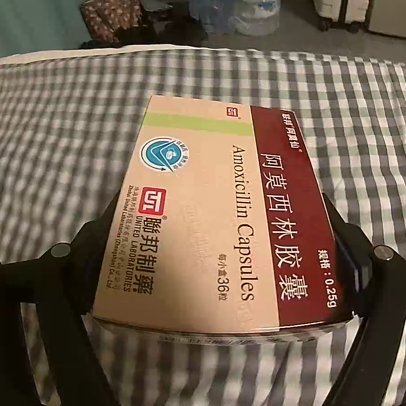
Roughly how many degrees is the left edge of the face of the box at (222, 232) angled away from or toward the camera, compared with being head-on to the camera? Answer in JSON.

{"direction": "toward", "degrees": 7}

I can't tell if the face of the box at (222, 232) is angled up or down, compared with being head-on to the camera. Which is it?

up

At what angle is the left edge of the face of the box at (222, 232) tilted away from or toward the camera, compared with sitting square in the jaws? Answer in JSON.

{"direction": "toward", "degrees": 6}

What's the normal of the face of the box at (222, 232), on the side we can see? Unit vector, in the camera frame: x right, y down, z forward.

(0.06, -0.58, -0.81)

